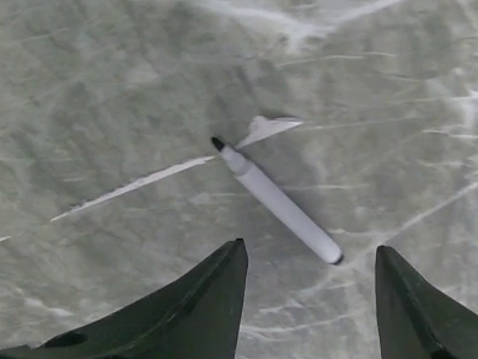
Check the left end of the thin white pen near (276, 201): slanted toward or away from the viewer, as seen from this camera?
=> Toward.
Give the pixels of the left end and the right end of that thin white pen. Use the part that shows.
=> (211, 138) and (340, 262)
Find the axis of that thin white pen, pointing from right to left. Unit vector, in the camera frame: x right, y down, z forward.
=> (-0.64, -0.60, -0.49)
